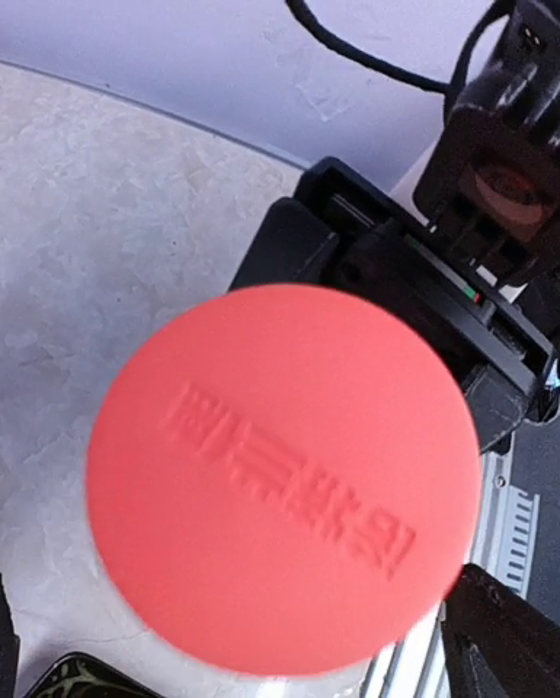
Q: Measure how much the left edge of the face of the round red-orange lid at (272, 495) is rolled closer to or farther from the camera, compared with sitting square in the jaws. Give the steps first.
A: Normal (right, down, forward): [0.07, -0.23, -0.97]
Line between the fingertips: [0.99, -0.02, 0.11]
Result: 2° farther
